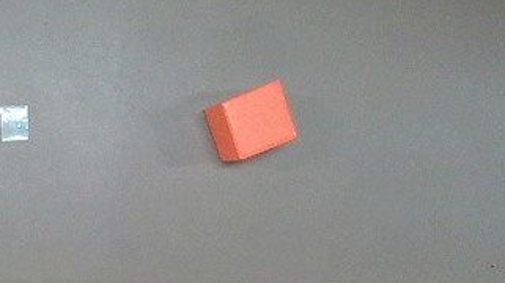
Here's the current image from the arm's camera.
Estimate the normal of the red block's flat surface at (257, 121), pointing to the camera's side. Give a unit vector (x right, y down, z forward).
x=0.40, y=-0.02, z=-0.92

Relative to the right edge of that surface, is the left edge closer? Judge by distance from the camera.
Yes

